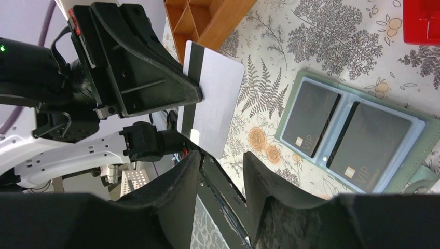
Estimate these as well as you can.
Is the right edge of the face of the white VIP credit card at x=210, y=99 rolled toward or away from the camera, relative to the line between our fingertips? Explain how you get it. Normal (right, down, forward): [-0.61, 0.32, -0.72]
Line between the fingertips: [1.00, -0.01, -0.02]
Result: Toward
